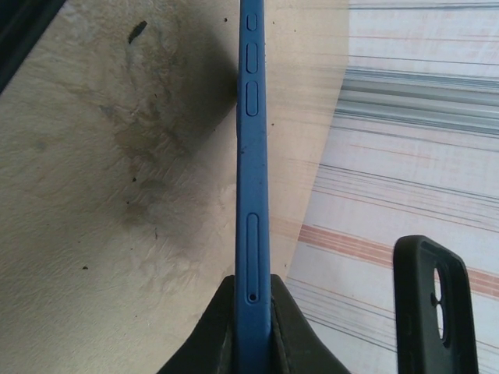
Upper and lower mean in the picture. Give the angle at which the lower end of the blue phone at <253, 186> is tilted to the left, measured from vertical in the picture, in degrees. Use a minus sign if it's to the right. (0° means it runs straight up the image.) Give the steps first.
Ends: lower <253, 373>; upper <252, 0>
Result: 0
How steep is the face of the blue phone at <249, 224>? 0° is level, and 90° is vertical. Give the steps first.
Normal (right, down, forward): (0.09, -0.34, -0.94)
Up: (0.91, 0.22, -0.36)
Result: 70 degrees
